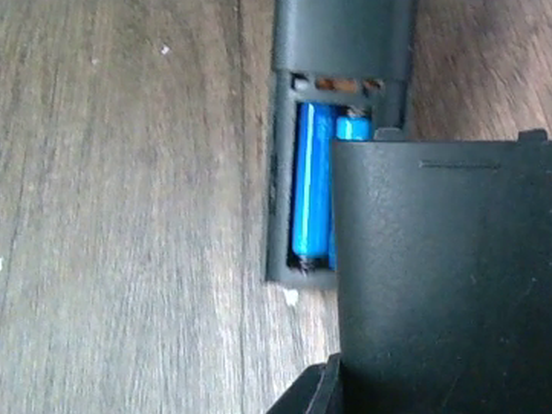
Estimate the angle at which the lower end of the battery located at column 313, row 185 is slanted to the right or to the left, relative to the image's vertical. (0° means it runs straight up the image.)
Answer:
to the left by 1 deg
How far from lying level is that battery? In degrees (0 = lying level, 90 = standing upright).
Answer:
20 deg
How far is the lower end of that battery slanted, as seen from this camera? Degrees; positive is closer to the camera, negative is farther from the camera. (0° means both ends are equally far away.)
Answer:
-1
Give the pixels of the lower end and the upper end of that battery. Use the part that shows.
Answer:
column 311, row 268 and column 314, row 102
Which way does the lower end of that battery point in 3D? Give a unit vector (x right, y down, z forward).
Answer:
[-0.01, 1.00, 0.06]
